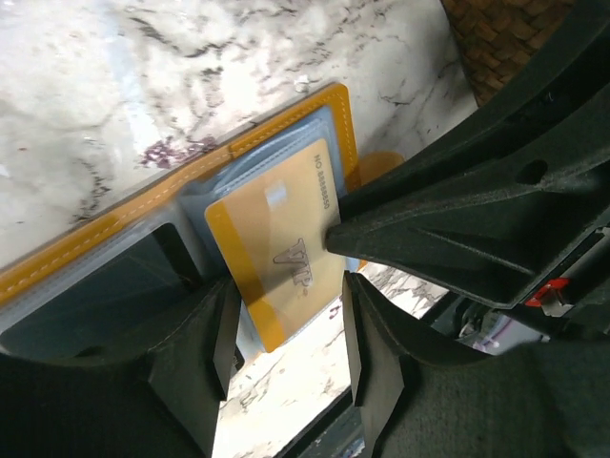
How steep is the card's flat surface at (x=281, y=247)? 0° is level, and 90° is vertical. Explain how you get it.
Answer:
Normal (right, down, forward): (0.68, 0.33, -0.66)
Up: (0.66, 0.37, -0.66)
Result: 2°.
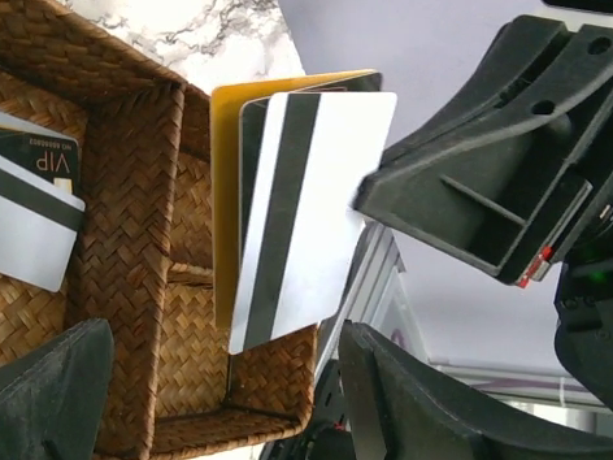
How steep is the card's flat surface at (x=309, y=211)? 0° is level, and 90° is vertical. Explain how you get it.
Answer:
Normal (right, down, forward): (0.68, 0.41, -0.61)
Up: (0.86, -0.05, -0.51)
Result: 29°.
